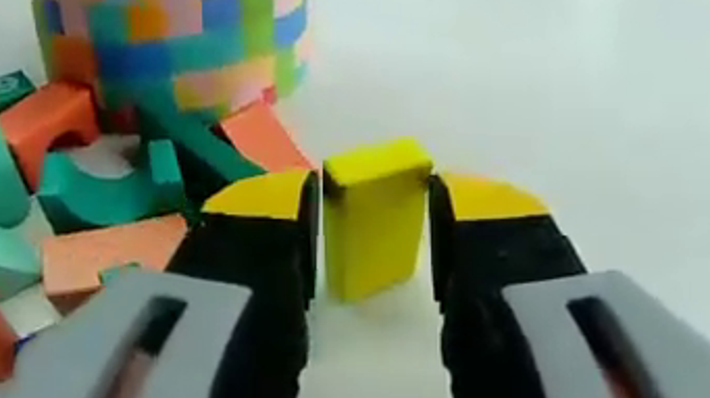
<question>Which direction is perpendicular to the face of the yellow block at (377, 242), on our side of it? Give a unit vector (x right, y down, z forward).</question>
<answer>(0.41, 0.67, -0.62)</answer>
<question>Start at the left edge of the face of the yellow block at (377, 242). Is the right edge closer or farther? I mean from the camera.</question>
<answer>farther</answer>
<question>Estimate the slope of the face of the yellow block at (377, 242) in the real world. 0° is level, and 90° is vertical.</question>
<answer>88 deg</answer>
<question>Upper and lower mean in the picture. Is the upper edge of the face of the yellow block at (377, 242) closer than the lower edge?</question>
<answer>yes</answer>
